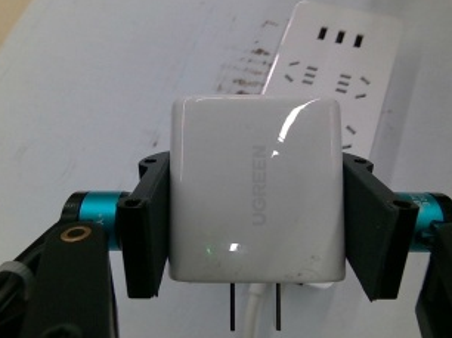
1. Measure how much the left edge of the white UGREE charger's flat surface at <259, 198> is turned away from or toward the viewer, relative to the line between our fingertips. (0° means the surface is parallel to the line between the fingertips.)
2 deg away
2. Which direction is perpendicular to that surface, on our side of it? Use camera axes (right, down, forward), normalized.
[-0.03, -0.01, -1.00]
